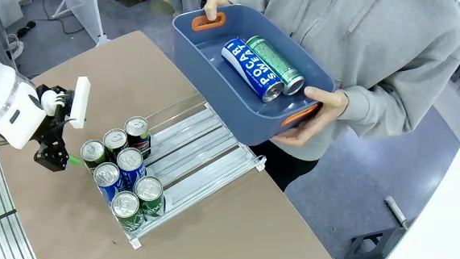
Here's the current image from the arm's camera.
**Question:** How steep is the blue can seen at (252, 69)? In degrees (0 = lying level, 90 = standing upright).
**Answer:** 2°.

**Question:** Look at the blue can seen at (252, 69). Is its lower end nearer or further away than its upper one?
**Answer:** Nearer.

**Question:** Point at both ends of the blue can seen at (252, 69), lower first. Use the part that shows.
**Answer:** (277, 96) and (226, 43)

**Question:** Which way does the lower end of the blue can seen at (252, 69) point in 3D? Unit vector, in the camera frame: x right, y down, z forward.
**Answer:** (0.59, 0.73, -0.34)

